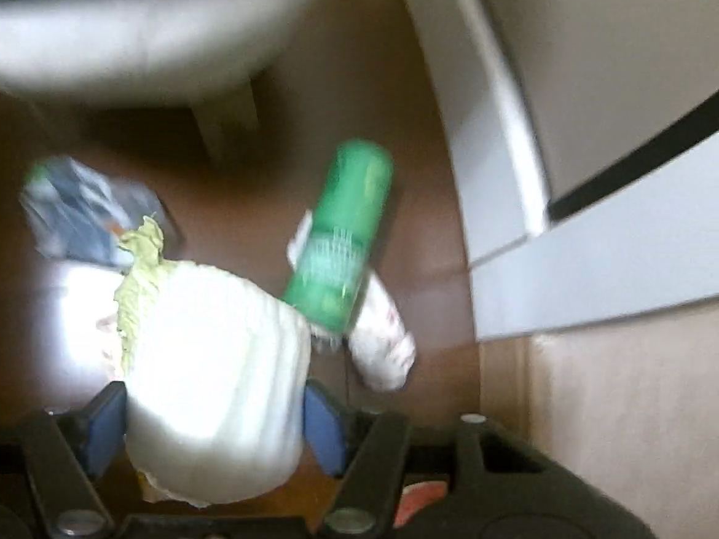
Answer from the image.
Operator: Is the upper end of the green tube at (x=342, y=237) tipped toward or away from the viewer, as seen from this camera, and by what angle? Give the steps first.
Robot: Ends: upper (x=370, y=141); lower (x=311, y=332)
Axis, lower to upper (right, down, forward): [0.29, -0.93, 0.21]
Result: away from the viewer by 16 deg
